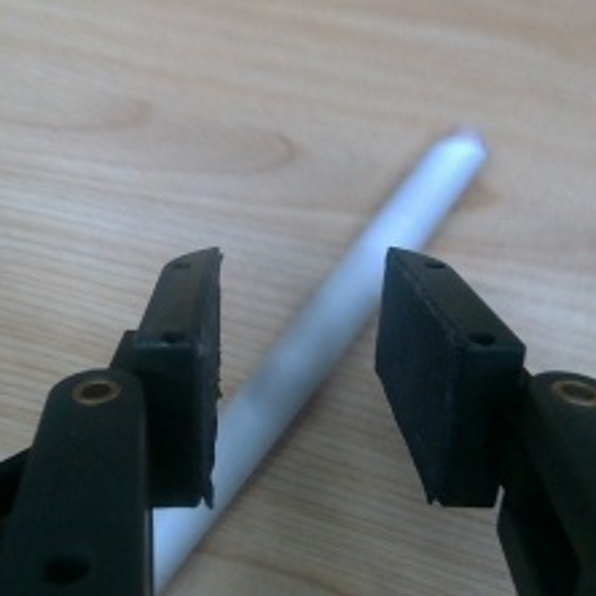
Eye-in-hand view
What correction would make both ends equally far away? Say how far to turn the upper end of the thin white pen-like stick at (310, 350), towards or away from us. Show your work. Ends: upper (467, 128); lower (148, 579)
Axis, lower to upper (right, down, forward): [0.57, -0.78, 0.27]
Result: Turn it 15° towards us
